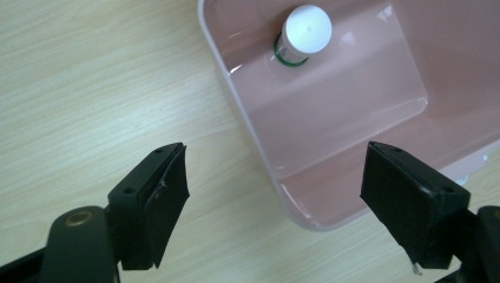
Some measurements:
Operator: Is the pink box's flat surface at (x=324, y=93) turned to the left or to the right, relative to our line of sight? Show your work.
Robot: Normal (right, down, forward): x=0.11, y=0.05, z=-0.99
Result: to the right
